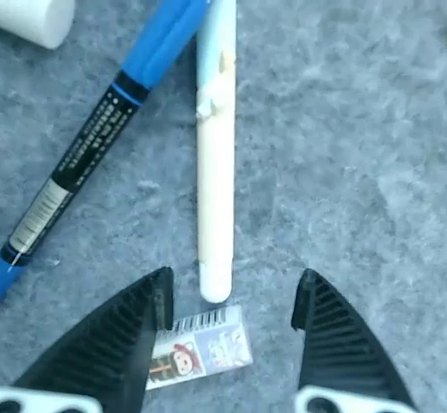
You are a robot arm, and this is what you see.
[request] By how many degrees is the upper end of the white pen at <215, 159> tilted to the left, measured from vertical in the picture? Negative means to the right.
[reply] 1
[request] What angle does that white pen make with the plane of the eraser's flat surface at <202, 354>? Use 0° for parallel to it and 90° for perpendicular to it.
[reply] 1°
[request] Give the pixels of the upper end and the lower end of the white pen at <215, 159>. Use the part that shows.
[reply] <213, 0> and <217, 302>
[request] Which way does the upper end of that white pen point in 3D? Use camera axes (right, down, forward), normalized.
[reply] (-0.01, -0.98, -0.20)
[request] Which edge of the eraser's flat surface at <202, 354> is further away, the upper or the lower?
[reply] lower
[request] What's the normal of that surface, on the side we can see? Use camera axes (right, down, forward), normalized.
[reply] (0.04, 0.17, -0.98)
